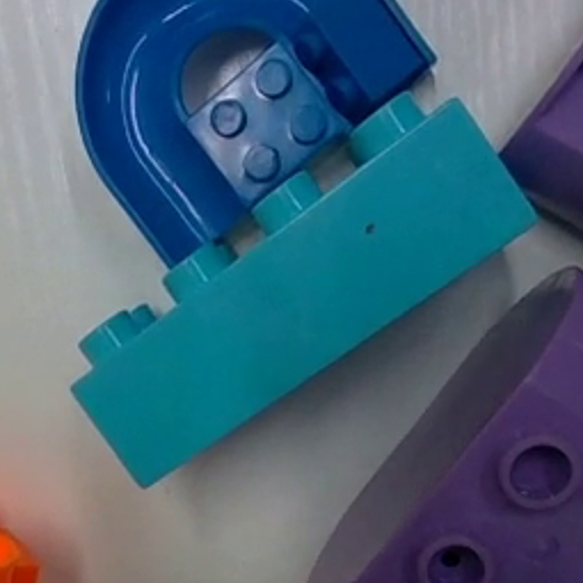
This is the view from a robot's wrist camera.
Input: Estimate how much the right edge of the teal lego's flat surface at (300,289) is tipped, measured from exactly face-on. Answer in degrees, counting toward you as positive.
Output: 3
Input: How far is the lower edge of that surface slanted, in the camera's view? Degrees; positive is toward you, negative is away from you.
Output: -3
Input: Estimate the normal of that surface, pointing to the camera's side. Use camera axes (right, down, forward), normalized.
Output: [-0.06, 0.06, -1.00]
